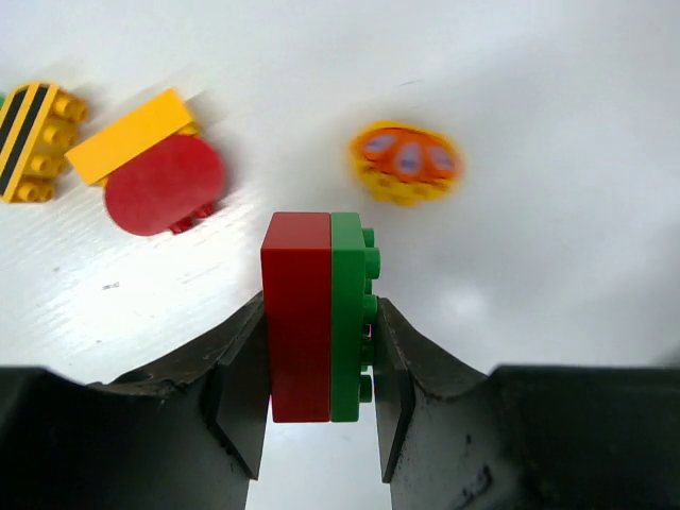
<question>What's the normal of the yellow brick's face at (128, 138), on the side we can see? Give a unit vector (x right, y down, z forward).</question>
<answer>x=0.13, y=0.10, z=-0.99</answer>
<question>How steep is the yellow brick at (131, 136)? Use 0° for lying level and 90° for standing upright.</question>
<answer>0°</answer>
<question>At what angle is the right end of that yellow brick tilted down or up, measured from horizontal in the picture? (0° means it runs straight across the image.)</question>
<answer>31° up</answer>
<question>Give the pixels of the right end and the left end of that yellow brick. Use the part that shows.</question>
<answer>(184, 103) and (74, 170)</answer>
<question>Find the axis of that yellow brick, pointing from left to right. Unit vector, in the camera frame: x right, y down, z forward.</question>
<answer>x=0.84, y=-0.54, z=0.06</answer>
